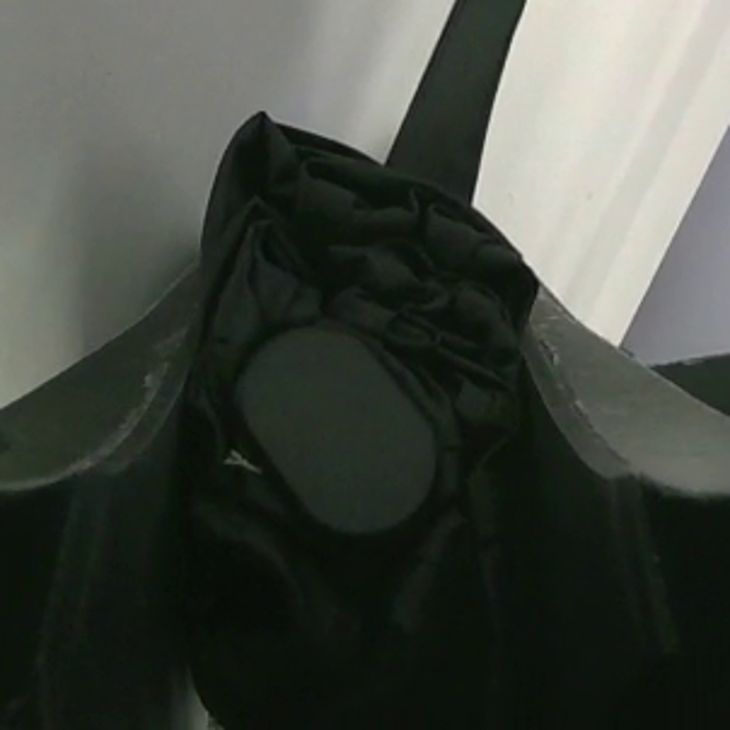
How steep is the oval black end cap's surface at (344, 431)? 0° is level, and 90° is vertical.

83°

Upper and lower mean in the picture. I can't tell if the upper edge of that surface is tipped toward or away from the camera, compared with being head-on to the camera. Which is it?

Away

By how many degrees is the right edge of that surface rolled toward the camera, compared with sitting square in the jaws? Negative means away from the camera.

-7

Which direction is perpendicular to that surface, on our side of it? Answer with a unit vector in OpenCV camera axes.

[0.12, -0.50, -0.86]

